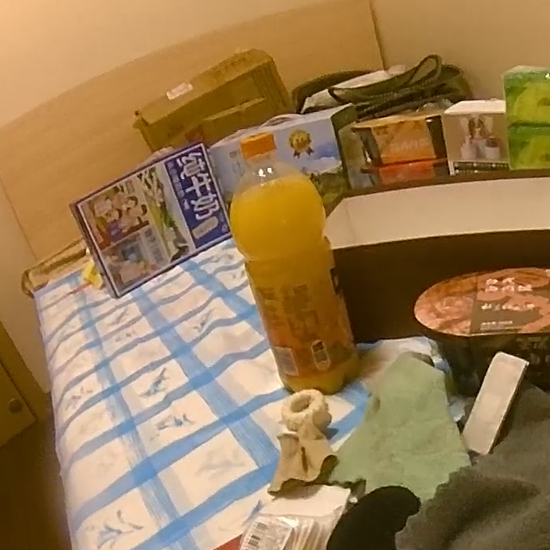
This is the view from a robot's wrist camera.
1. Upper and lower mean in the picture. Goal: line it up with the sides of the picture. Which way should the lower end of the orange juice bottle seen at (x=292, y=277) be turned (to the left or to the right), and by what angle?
turn it left by 15°
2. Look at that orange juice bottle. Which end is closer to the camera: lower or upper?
upper
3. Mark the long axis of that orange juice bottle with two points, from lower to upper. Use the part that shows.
(x=324, y=395) and (x=262, y=160)
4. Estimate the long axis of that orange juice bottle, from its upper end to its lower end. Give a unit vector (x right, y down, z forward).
x=0.27, y=0.92, z=0.28
